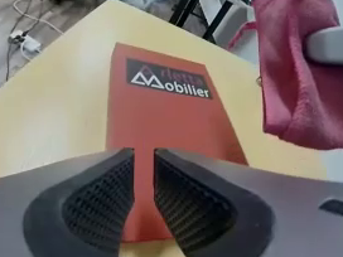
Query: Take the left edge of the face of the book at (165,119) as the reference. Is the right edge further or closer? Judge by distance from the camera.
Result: further
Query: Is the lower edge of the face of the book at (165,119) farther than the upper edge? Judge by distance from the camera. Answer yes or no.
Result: no
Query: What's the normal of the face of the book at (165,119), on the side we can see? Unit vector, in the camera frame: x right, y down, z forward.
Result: [0.45, -0.48, -0.75]
